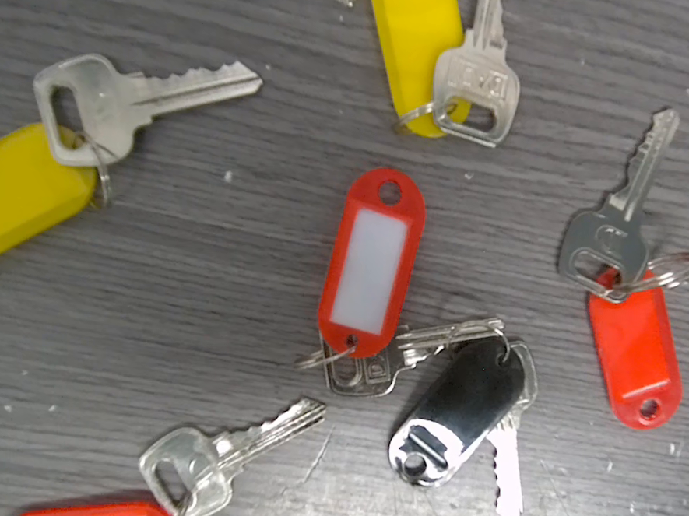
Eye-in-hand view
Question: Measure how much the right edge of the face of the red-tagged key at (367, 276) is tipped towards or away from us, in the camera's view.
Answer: Away from us by 3°.

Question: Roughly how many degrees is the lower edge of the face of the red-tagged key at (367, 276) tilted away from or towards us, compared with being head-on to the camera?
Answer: Away from us by 2°.

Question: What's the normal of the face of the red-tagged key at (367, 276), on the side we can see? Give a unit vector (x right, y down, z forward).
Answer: (0.01, 0.00, -1.00)

